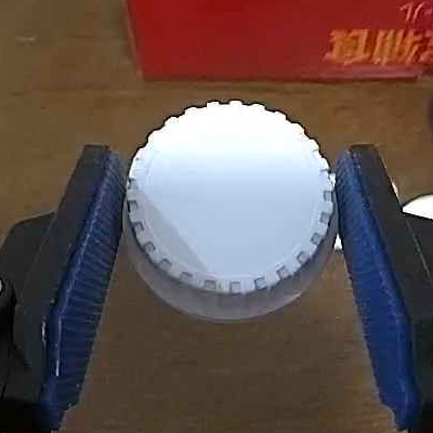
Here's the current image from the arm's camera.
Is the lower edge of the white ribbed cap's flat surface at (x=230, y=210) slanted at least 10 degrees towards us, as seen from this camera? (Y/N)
Y
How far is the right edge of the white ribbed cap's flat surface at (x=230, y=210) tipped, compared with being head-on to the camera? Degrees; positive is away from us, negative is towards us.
-2
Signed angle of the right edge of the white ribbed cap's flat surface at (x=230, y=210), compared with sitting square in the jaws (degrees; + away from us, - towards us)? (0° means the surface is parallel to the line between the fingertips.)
-2
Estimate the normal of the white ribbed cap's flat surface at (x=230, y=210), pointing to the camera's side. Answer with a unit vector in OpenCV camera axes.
[-0.04, -0.35, -0.93]
